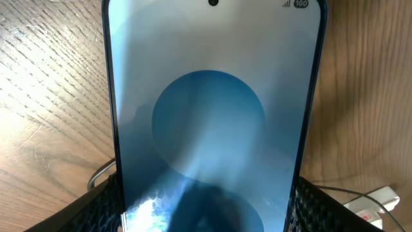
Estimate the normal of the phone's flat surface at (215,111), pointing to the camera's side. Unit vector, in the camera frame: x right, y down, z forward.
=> x=-0.02, y=0.28, z=-0.96
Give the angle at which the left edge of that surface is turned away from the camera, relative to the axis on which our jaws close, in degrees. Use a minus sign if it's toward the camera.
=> 1
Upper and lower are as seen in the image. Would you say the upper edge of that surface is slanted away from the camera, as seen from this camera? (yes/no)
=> no
